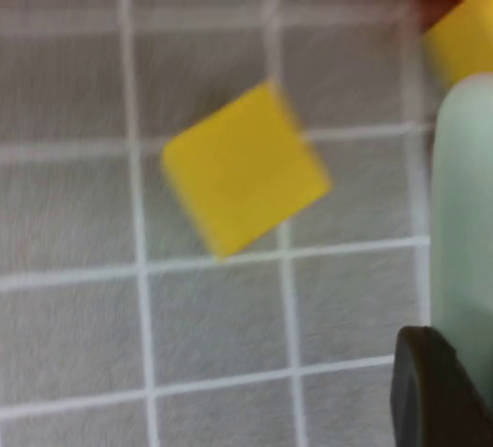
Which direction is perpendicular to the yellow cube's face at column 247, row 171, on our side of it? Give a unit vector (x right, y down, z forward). [0.21, -0.07, -0.98]
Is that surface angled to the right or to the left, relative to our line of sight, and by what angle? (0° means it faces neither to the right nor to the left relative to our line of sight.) right by 12 deg
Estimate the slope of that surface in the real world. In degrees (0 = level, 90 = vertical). 3 deg
